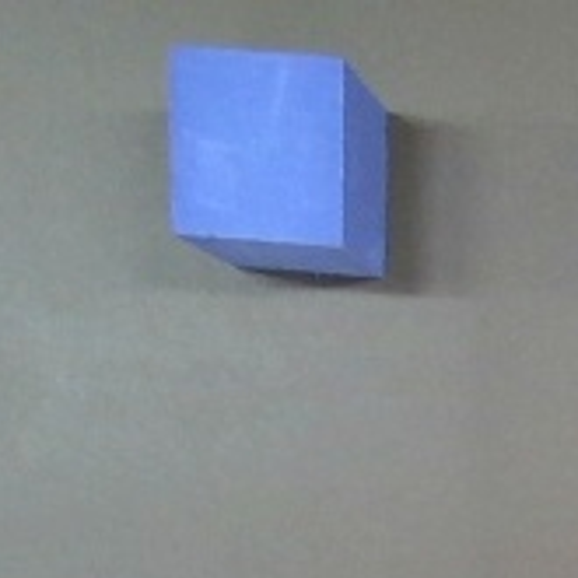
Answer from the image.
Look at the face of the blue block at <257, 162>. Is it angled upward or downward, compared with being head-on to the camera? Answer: Upward.
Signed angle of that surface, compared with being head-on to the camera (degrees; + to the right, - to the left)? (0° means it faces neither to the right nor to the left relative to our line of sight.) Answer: -16
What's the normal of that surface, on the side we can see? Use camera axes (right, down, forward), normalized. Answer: x=-0.26, y=-0.10, z=-0.96
